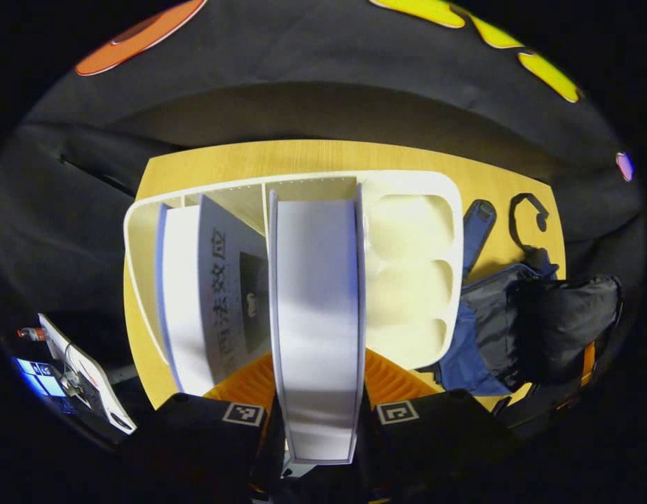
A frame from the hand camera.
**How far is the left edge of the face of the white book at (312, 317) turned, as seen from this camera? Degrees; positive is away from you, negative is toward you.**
3

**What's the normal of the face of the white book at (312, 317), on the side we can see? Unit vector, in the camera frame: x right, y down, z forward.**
x=-0.01, y=-0.14, z=-0.99

